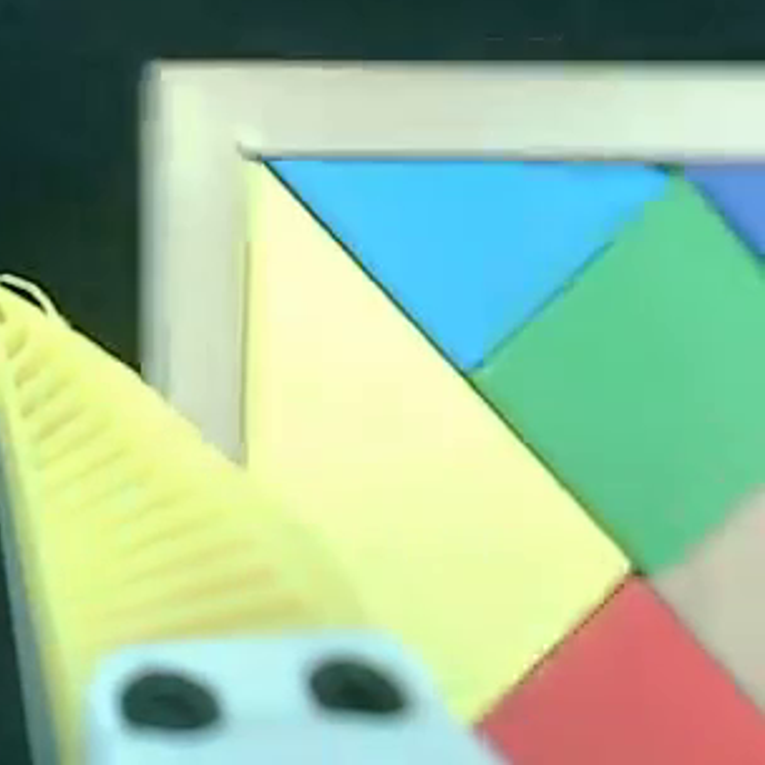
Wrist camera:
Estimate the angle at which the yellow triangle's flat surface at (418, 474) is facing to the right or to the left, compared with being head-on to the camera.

to the right by 28 deg

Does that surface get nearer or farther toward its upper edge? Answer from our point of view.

nearer

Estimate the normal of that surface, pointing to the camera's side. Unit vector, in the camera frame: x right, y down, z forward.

(0.43, 0.21, -0.88)

